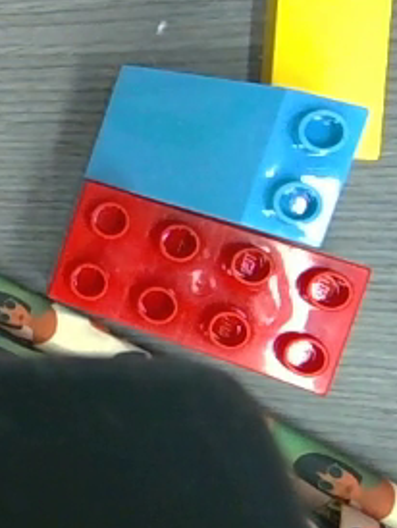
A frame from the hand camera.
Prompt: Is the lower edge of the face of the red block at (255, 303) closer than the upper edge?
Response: no

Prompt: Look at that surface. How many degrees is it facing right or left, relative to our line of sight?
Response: right by 13°

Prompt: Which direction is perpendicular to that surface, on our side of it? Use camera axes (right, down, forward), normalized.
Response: (0.18, 0.16, -0.97)

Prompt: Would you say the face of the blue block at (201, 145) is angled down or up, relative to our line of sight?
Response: up

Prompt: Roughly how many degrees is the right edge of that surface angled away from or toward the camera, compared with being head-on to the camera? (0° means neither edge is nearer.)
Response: toward the camera by 32°

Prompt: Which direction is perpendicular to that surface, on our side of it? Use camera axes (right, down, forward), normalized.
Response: (-0.52, -0.15, -0.84)

